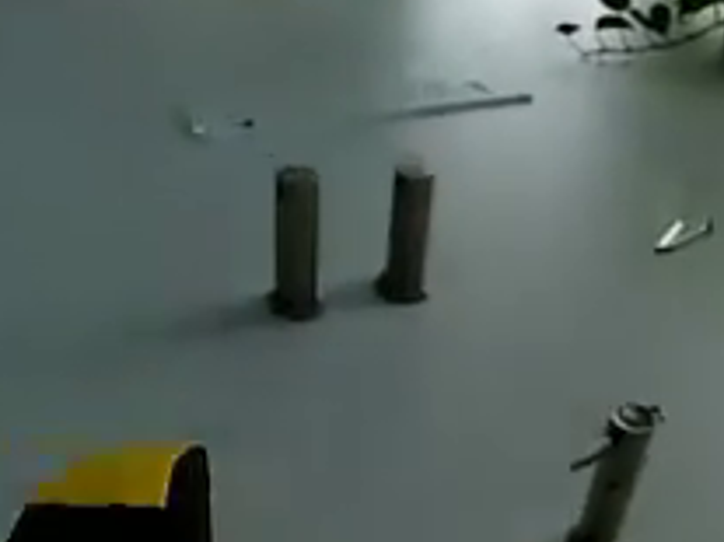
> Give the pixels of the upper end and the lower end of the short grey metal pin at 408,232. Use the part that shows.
416,162 and 402,303
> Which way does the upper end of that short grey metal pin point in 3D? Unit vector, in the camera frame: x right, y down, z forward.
x=0.06, y=-0.85, z=-0.52
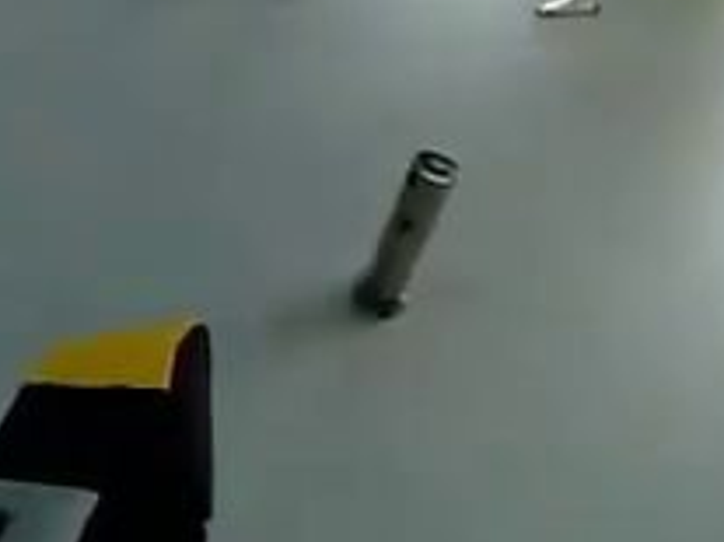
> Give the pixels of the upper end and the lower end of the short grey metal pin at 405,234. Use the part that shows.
441,153 and 370,315
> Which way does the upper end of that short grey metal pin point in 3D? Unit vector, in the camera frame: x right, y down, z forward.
x=0.25, y=-0.62, z=-0.74
